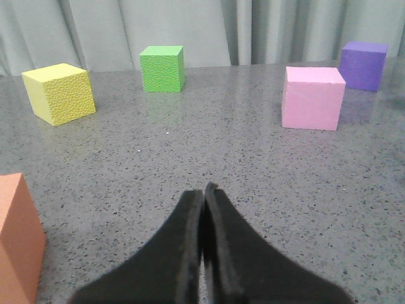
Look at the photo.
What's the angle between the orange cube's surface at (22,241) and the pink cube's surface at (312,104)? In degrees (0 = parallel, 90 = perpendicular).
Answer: 60 degrees.
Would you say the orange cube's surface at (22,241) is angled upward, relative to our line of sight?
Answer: Yes.
